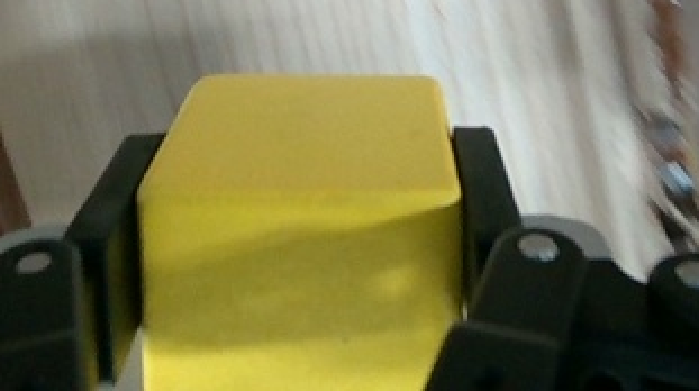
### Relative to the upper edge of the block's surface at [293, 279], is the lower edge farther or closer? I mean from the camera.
farther

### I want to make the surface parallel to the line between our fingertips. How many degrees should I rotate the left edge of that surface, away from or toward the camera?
turn it toward the camera by 2 deg

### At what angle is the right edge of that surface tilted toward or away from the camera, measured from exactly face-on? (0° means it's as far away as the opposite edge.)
toward by 7 deg

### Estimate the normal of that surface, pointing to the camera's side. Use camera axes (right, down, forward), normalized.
(-0.05, 0.34, -0.94)

